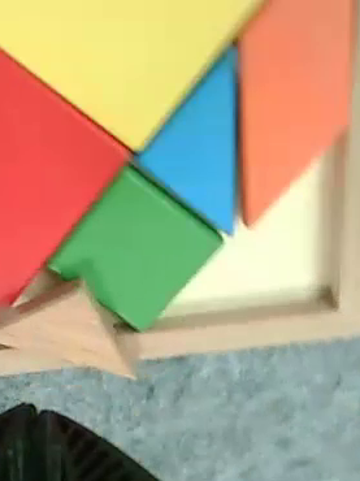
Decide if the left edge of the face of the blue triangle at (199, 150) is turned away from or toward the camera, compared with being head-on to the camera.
Toward

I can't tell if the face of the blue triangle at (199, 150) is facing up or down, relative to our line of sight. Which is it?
Down

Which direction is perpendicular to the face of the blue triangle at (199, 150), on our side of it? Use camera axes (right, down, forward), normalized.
[0.11, 0.33, -0.94]

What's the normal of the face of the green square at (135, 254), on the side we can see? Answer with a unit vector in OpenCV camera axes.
[0.10, 0.34, -0.93]

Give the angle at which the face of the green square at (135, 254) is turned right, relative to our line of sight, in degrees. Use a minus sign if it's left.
2

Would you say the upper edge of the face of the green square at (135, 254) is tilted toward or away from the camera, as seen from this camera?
Toward

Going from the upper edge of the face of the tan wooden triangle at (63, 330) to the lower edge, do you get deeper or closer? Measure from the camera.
Deeper

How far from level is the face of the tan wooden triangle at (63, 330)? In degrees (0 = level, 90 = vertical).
17 deg

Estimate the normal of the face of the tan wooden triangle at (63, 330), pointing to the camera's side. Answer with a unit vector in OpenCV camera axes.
[0.08, 0.60, -0.80]

